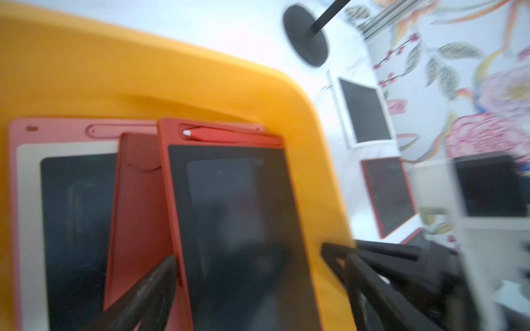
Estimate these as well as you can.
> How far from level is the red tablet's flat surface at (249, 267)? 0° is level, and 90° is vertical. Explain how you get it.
Normal (right, down, forward): x=0.72, y=-0.23, z=-0.66
Up: x=0.59, y=-0.23, z=-0.78
Result: 10°.
